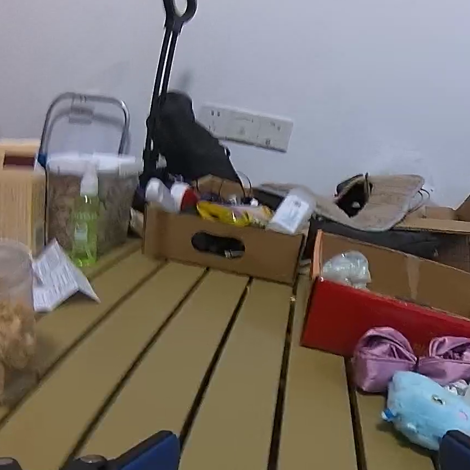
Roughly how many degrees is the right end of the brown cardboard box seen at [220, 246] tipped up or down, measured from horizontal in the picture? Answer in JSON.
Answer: {"direction": "down", "degrees": 11}
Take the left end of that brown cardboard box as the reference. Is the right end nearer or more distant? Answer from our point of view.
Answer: Nearer
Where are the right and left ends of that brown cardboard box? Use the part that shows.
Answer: [299, 262] and [141, 231]
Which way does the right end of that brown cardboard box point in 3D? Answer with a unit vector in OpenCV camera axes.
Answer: [0.97, 0.20, -0.14]
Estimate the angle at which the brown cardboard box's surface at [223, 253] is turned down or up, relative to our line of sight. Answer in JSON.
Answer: {"direction": "down", "degrees": 18}
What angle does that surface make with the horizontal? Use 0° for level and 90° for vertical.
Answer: 87°
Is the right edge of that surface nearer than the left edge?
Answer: Yes
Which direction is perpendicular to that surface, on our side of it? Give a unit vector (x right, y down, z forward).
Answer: [-0.19, 0.26, -0.95]
